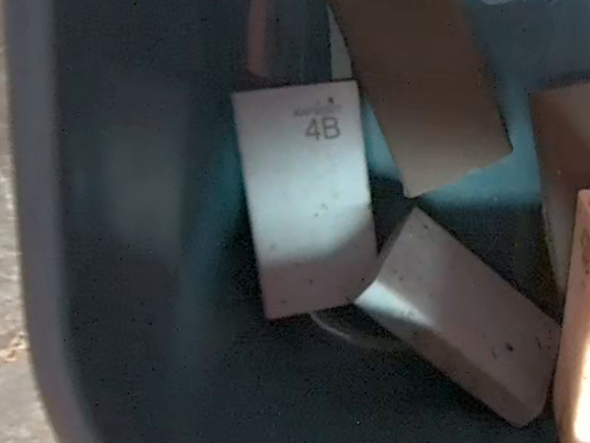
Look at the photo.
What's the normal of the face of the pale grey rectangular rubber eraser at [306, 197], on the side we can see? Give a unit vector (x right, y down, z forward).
(0.04, 0.21, -0.98)
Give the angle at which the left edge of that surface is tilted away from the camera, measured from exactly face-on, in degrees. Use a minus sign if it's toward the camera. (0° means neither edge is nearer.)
-3
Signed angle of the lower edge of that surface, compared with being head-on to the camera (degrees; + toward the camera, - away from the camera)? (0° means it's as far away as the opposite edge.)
-10
